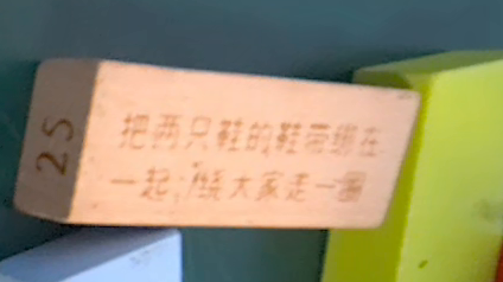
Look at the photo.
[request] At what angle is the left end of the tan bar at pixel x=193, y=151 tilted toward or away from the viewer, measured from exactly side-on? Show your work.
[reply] Ends: left x=17, y=144; right x=413, y=160
Axis, right to left (right, down, forward): (-0.63, -0.05, -0.77)
Result: 50 degrees toward the viewer
